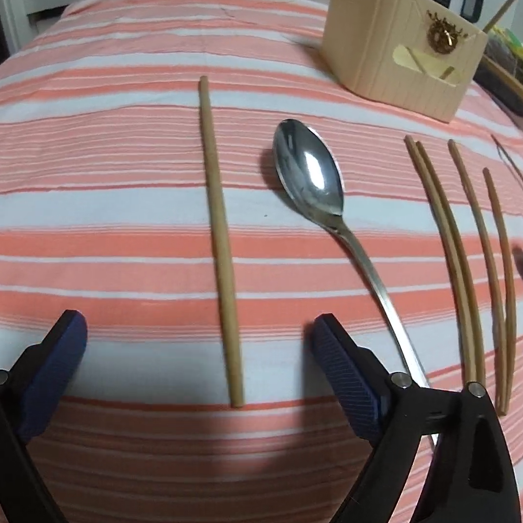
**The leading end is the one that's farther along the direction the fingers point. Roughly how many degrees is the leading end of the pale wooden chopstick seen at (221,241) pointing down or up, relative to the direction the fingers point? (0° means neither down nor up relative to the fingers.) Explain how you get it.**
Ends: upper (200,76); lower (237,407)
Axis, lower to upper (right, down, forward): x=-0.16, y=-0.87, z=0.47
Fingers: x=-0.21, y=-0.35, z=0.91
Result: 40 degrees up

